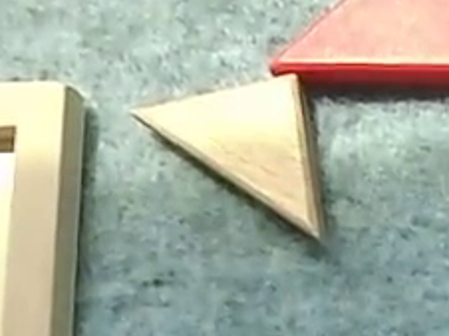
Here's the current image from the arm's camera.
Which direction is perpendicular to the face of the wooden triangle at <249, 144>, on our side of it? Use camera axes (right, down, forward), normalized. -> [-0.36, -0.33, -0.87]
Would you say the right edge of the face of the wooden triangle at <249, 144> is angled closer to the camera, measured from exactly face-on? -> Yep.
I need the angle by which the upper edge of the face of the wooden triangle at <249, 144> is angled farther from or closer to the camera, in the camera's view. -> Farther from the camera by 22°.
